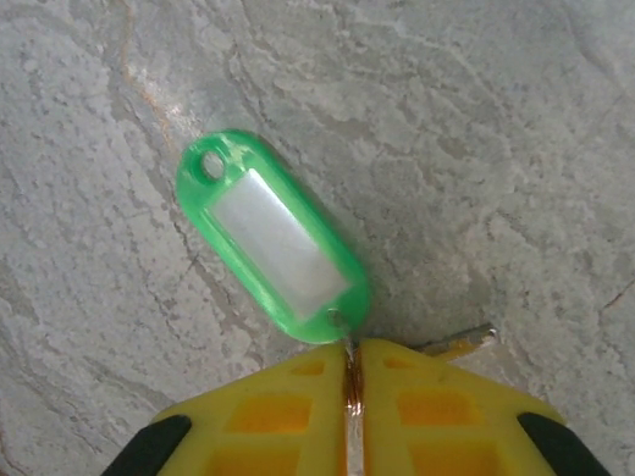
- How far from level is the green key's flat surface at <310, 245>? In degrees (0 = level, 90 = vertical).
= 1 degree
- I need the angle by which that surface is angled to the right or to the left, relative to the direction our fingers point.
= 13 degrees to the left
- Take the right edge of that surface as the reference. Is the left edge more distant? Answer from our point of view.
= yes
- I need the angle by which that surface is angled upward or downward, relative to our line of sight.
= 21 degrees downward
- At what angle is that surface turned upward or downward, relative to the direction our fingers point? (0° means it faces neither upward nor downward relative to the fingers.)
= 13 degrees upward
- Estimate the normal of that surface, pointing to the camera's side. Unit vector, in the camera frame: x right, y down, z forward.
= [-0.27, 0.32, -0.91]
